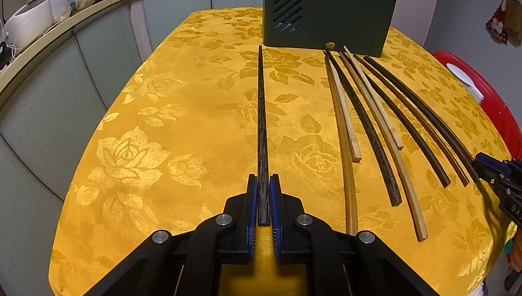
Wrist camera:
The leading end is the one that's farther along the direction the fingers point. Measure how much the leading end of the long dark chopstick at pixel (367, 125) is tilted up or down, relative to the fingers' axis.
32° up
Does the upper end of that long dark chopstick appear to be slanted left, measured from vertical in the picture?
yep
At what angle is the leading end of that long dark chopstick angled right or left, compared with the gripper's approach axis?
1° right
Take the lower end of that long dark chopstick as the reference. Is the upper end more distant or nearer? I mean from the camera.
more distant
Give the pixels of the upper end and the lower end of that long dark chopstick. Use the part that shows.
(326, 50) and (397, 205)
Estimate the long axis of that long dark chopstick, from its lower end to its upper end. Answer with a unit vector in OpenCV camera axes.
(0.01, -0.78, 0.63)
